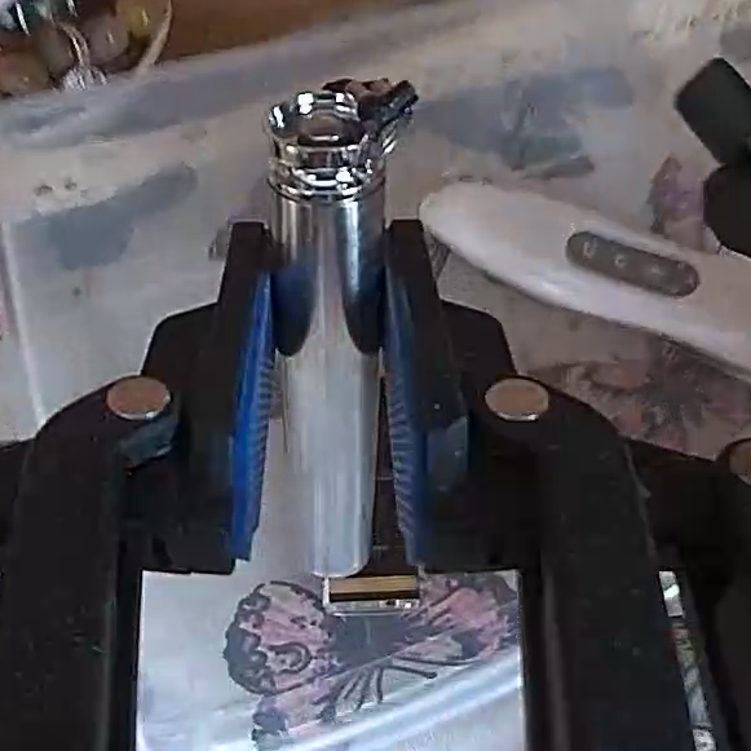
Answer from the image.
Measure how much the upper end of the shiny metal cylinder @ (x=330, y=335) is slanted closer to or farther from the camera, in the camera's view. Closer by 44 degrees
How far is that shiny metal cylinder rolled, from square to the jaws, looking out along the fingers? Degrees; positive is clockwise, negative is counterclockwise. -1
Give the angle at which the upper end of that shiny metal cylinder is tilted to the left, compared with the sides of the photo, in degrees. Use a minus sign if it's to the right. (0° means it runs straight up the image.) 1
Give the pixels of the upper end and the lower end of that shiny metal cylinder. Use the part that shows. (x=325, y=91) and (x=336, y=577)
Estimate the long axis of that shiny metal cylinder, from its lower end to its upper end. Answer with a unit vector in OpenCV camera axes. x=0.01, y=-0.74, z=-0.67
